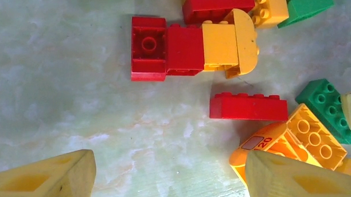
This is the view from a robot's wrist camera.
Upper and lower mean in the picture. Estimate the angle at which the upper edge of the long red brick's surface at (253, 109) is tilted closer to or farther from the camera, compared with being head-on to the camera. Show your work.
Normal (right, down, forward): (0.18, -0.08, -0.98)
Result: Farther by 3°

